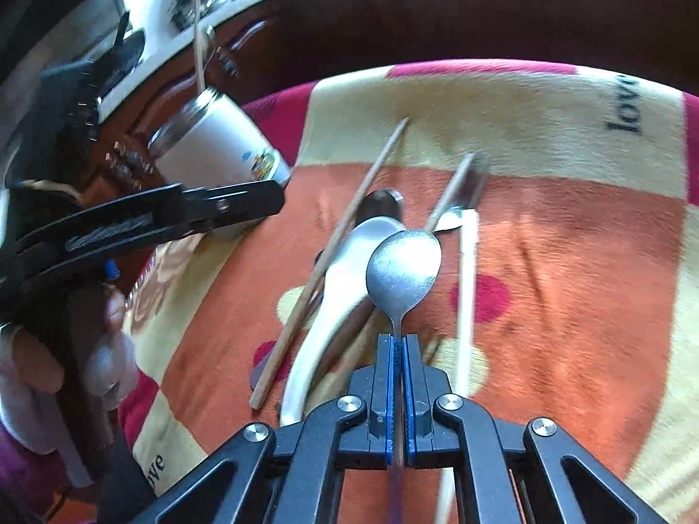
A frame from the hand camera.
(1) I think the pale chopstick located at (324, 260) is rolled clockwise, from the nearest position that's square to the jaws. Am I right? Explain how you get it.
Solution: Ends: upper (406, 118); lower (254, 408)
Axis, lower to upper (right, down, forward): [0.44, -0.87, 0.24]
Fingers: [0.13, -0.23, 0.96]
Result: yes
